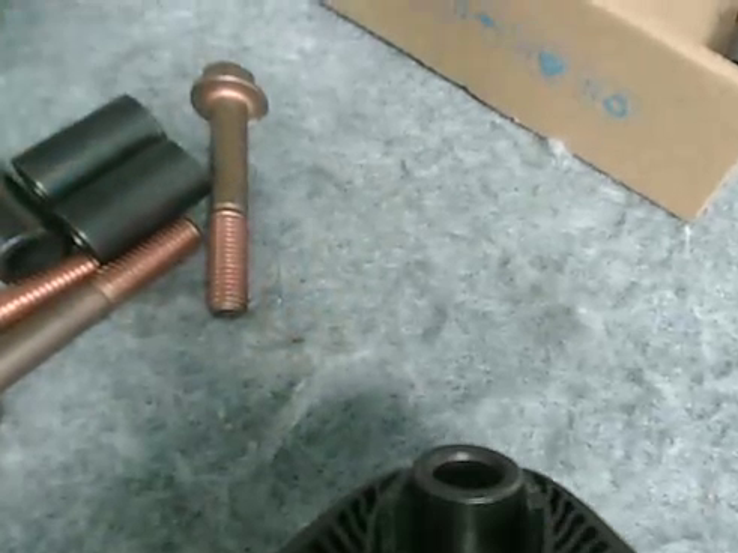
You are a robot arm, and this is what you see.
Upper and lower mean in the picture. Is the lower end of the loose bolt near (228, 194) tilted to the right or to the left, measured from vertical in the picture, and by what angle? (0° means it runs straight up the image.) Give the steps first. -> Ends: lower (227, 315); upper (230, 63)
Result: 1° left
